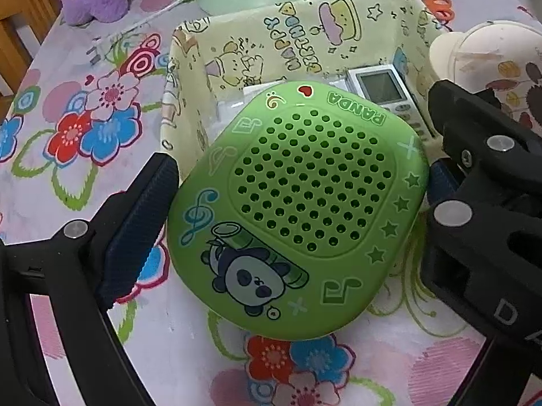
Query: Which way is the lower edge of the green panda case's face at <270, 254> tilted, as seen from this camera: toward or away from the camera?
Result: toward
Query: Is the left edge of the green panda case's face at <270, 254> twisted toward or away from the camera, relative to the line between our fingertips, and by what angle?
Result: away by 2°
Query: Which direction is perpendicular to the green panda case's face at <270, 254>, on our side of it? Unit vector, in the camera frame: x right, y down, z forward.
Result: x=-0.08, y=-0.33, z=-0.94
